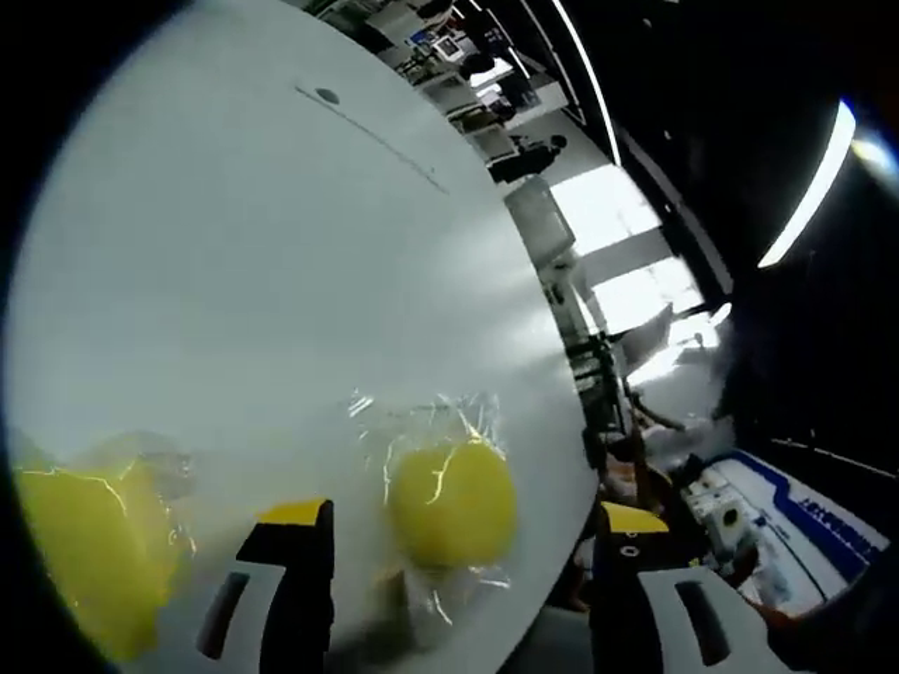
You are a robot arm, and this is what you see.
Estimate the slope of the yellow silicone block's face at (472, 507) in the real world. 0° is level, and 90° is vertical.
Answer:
15°
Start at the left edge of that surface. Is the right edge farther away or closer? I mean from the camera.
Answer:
farther away
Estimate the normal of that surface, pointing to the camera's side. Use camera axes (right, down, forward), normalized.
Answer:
[0.65, -0.34, -0.68]
